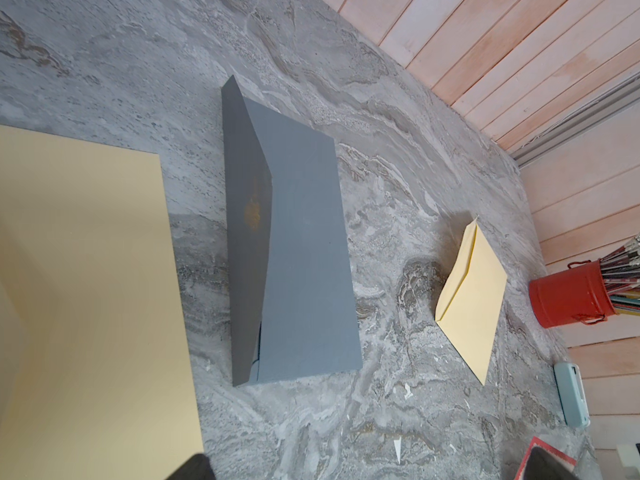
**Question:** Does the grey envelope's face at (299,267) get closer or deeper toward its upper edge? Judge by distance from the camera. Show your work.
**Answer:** Normal (right, down, forward): [0.55, -0.38, -0.75]
Result: Deeper

